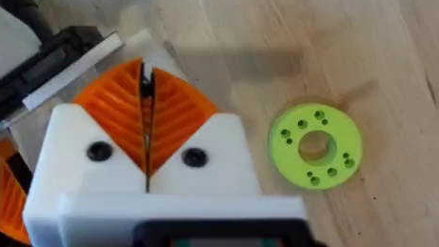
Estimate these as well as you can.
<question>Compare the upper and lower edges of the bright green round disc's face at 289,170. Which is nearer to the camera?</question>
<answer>Upper</answer>
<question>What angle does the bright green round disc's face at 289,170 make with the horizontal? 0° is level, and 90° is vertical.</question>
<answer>1 degree</answer>
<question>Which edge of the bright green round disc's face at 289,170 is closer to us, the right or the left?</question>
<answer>Left</answer>
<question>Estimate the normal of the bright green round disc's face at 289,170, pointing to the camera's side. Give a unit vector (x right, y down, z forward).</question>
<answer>[0.09, 0.20, -0.98]</answer>
